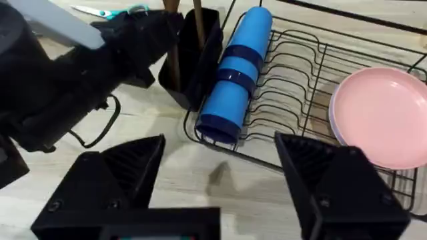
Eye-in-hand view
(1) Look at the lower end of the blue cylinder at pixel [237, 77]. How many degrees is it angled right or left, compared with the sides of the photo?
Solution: Left by 21 degrees
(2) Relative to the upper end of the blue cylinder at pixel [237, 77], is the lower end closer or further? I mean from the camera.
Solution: Closer
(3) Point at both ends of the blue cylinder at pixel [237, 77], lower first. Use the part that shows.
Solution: [212, 139] and [263, 8]
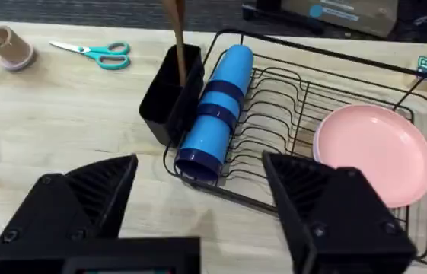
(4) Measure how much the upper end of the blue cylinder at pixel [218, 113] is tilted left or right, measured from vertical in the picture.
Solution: Right by 19 degrees
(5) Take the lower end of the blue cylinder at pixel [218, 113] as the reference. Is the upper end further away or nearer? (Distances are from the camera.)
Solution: Further away
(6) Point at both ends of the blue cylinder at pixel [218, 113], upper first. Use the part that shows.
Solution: [242, 45] and [195, 178]
